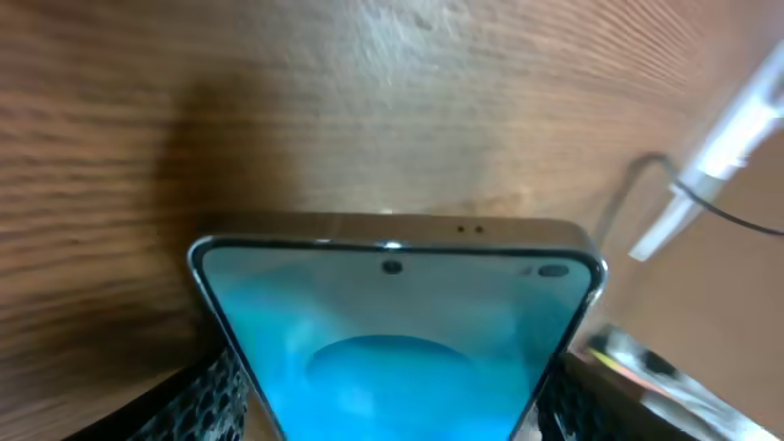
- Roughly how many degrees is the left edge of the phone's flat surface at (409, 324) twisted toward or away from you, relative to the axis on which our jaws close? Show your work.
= Normal (right, down, forward): [-0.03, 0.62, -0.78]
Line between the fingertips: [1.00, 0.01, 0.00]
Result: Away by 1 deg.
